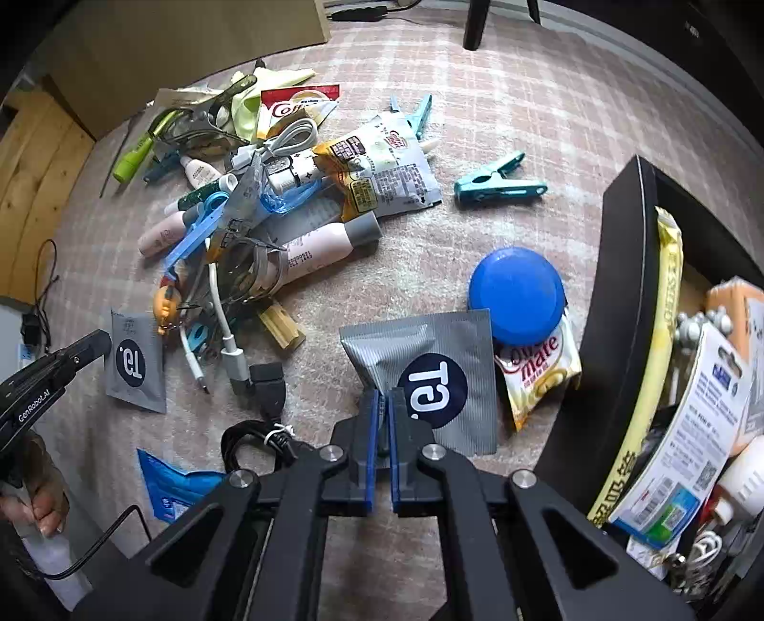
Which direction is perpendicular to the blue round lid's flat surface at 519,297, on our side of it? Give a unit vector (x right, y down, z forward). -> (-0.16, -0.20, -0.97)
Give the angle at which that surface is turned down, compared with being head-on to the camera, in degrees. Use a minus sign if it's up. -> -15
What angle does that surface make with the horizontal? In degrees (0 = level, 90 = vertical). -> 2 degrees.
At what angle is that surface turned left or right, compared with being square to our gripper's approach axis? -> Left by 10 degrees.
